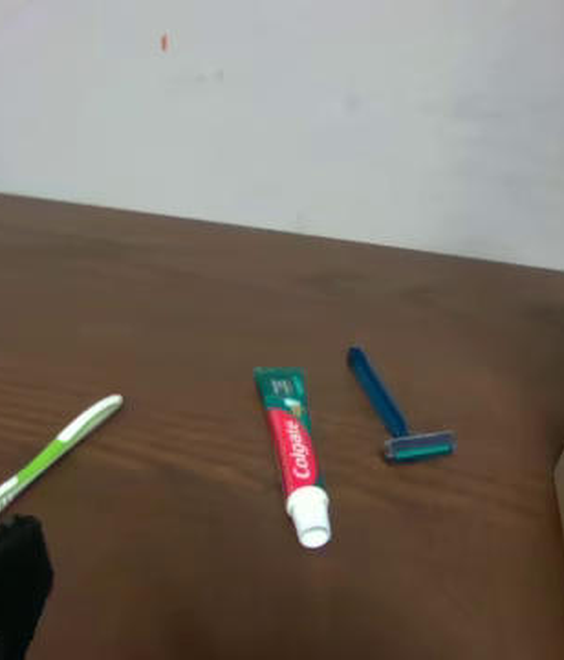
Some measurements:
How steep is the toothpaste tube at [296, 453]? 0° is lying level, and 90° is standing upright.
0 degrees
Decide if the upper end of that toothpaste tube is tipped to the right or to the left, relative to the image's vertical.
Left
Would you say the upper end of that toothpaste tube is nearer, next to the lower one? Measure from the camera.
No
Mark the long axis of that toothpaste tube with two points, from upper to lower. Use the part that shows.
[277, 364] and [317, 547]
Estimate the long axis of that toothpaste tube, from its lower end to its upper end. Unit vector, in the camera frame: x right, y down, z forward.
[-0.13, -0.53, 0.83]
